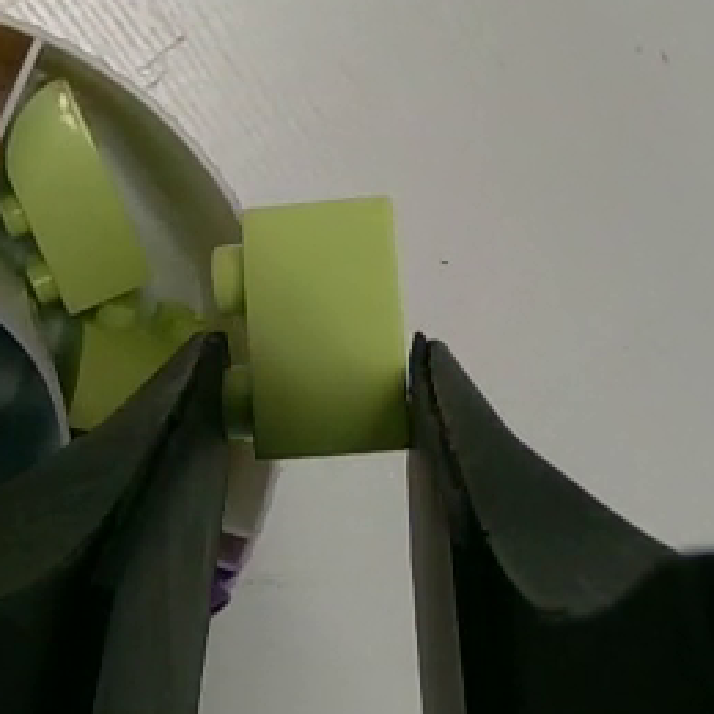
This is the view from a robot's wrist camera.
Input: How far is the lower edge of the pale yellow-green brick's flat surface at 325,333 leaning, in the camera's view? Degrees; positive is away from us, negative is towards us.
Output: -2
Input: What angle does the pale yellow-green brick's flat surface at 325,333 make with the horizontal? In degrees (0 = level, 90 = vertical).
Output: 24 deg
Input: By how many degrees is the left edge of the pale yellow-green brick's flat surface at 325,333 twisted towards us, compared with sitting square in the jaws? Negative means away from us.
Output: 1
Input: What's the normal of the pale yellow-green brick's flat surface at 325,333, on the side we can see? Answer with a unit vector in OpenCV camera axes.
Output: (0.01, -0.02, -1.00)
